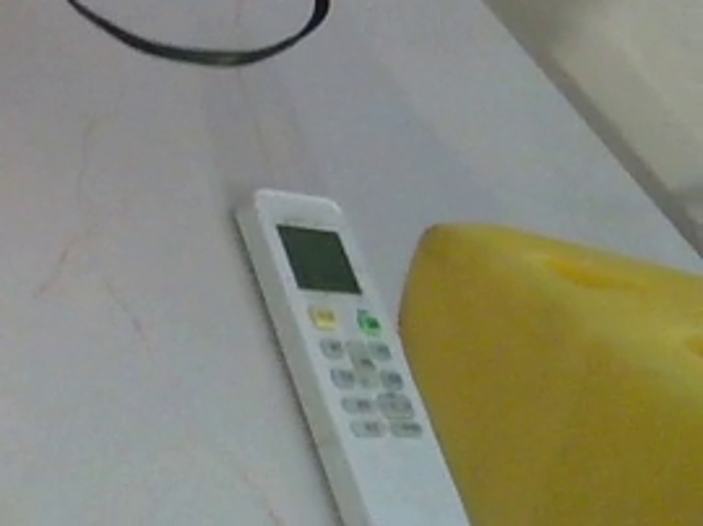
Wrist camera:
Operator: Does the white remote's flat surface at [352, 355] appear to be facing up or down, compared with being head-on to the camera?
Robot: up
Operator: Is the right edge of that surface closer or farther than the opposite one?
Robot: farther
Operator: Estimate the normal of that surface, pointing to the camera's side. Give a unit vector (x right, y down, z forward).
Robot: x=0.71, y=-0.41, z=-0.58
